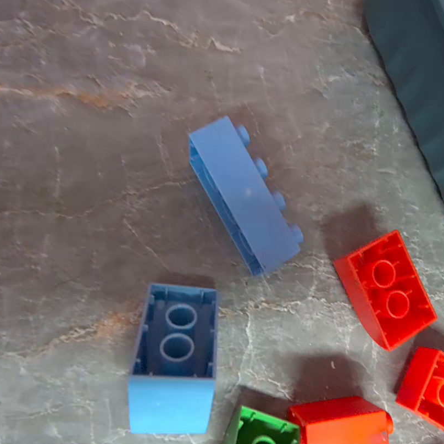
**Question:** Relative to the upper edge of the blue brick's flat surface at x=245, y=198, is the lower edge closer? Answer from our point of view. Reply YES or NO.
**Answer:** YES

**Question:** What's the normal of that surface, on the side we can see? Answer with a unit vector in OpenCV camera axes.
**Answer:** (0.06, -0.20, -0.98)

